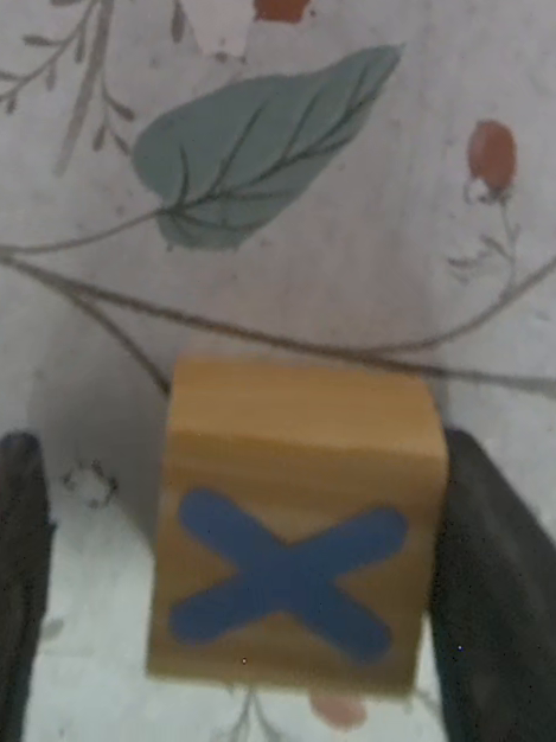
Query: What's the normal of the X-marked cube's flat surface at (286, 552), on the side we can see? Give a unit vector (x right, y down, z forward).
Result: [0.02, 0.50, -0.87]
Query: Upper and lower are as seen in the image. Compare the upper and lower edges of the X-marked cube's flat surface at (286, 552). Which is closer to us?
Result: the upper edge
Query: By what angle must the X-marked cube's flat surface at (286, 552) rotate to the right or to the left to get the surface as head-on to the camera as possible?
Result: turn it 2° to the left
